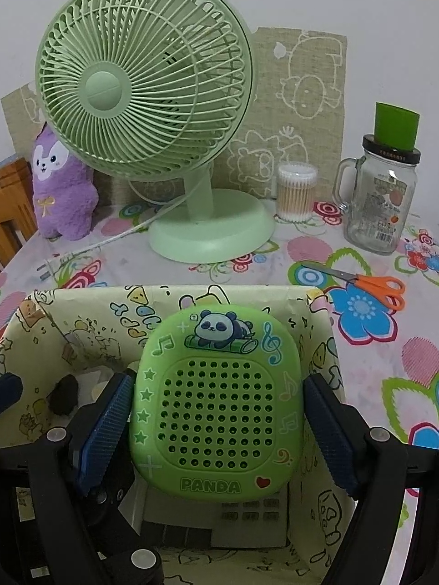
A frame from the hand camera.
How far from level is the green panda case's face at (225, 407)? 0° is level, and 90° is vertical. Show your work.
Normal (right, down, forward): (-0.02, -0.58, -0.81)
Up: (-0.08, -0.71, -0.70)
Result: 10 degrees
